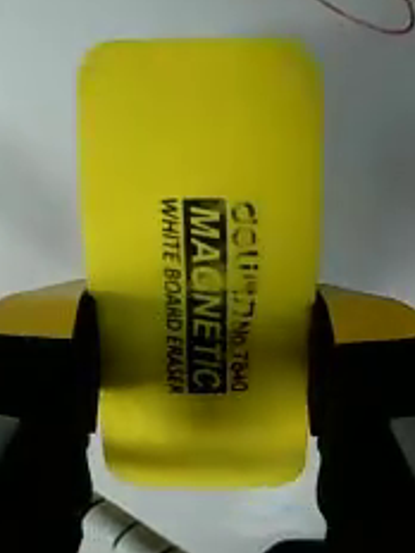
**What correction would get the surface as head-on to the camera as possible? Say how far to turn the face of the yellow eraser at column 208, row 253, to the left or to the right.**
turn it 1° to the left

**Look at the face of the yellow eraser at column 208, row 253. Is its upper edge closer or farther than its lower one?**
closer

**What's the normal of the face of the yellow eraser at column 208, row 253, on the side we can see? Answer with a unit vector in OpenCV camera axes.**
[0.02, 0.31, -0.95]

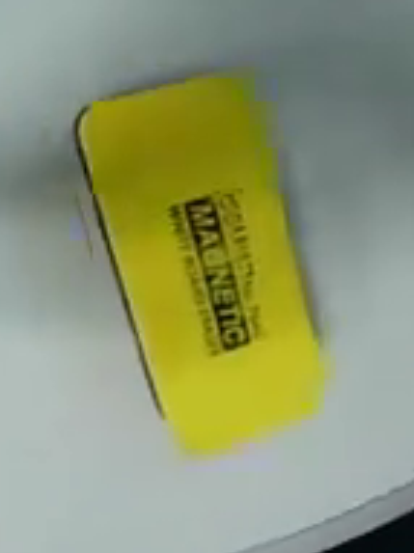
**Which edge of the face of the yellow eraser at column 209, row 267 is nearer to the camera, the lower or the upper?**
the upper edge

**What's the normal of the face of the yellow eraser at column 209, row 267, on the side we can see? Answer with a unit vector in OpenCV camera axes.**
[0.21, 0.26, -0.94]

